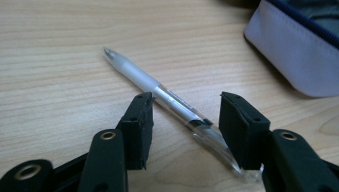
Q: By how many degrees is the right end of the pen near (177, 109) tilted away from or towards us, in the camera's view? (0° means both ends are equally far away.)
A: Towards us by 8 degrees.
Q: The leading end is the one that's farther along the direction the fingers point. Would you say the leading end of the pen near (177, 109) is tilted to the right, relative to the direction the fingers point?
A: No.
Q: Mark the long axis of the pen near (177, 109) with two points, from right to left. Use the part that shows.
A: (257, 178) and (105, 46)
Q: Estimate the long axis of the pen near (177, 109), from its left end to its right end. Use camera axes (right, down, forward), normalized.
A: x=0.75, y=0.64, z=-0.19
